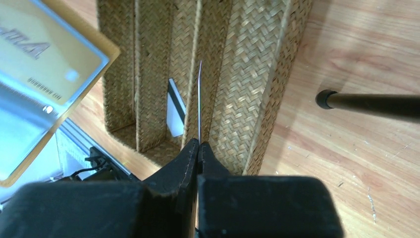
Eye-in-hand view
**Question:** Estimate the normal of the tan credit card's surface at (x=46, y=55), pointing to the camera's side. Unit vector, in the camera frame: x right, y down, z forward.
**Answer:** [0.51, 0.29, -0.81]

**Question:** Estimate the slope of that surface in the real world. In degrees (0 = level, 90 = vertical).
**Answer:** 64°

